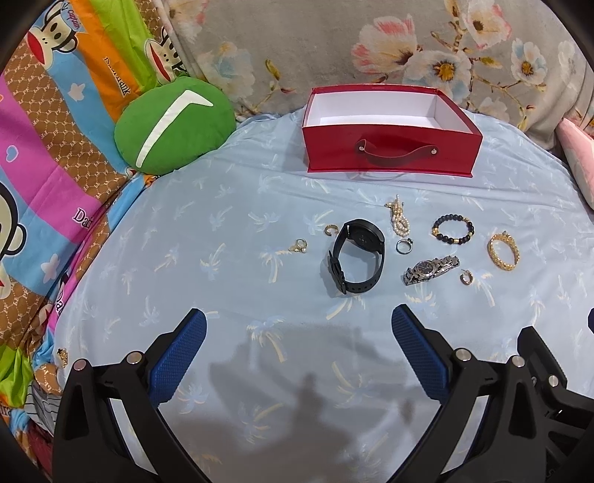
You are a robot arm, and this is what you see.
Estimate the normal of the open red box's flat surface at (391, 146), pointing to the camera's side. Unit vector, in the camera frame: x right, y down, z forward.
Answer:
[-0.15, 0.82, -0.55]
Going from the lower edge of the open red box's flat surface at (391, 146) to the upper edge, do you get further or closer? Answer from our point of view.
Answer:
Closer
